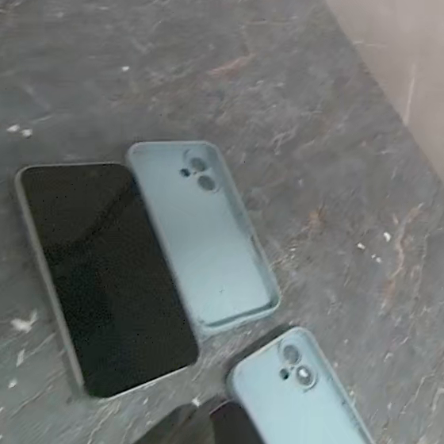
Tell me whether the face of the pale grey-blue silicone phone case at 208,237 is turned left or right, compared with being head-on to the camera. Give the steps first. Normal (right, down, forward): x=0.50, y=-0.52, z=-0.69
Result: Right
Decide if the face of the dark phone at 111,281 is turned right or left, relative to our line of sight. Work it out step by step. Normal (right, down, forward): x=0.47, y=-0.52, z=-0.71
Result: Right
